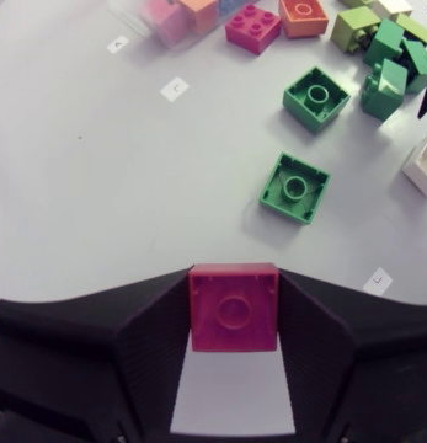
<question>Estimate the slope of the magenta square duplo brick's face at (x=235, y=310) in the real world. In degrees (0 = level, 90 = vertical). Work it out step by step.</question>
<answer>Normal (right, down, forward): x=-0.09, y=0.04, z=-1.00
Up: x=-0.15, y=-0.08, z=-0.99
Result: 8 deg</answer>
